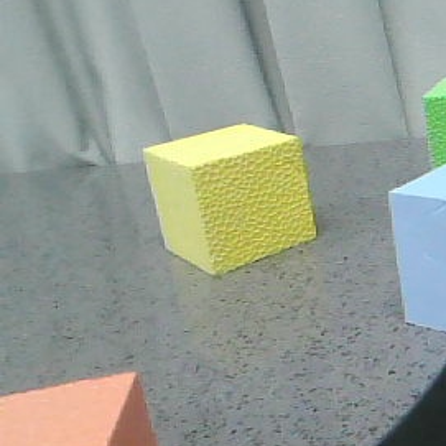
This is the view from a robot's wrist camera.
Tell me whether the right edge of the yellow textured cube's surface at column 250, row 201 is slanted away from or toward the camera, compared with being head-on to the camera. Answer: Away.
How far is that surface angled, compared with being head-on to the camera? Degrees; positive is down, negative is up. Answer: 14
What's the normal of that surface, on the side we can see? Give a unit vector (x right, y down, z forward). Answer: [0.42, 0.24, -0.88]
